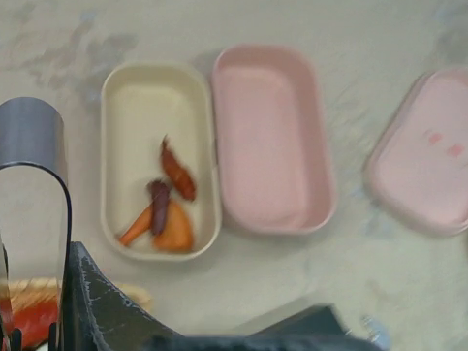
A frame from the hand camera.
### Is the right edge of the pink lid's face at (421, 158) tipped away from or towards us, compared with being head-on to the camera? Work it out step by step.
Normal (right, down, forward): [0.33, -0.33, -0.88]
Result: away

